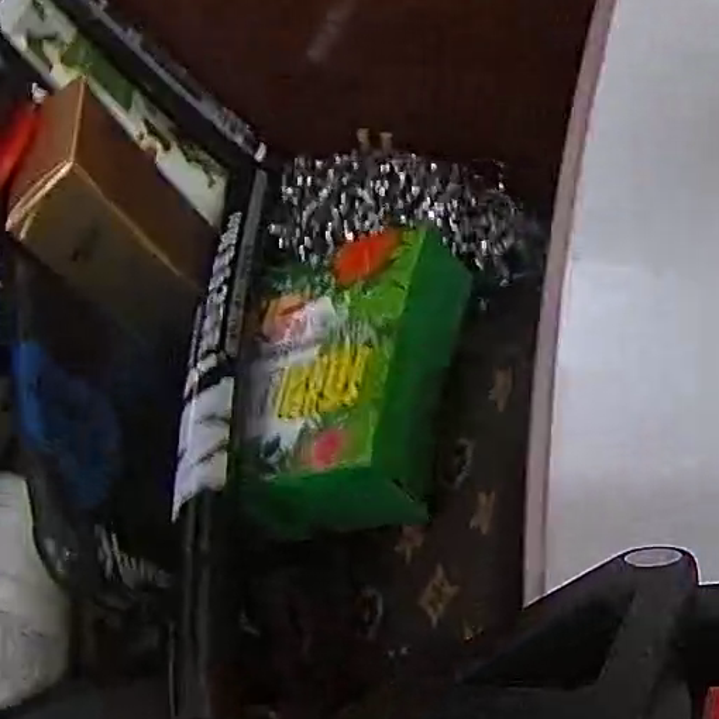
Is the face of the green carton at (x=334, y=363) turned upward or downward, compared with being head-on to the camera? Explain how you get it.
Normal (right, down, forward): (-0.47, -0.59, -0.66)
Result: up
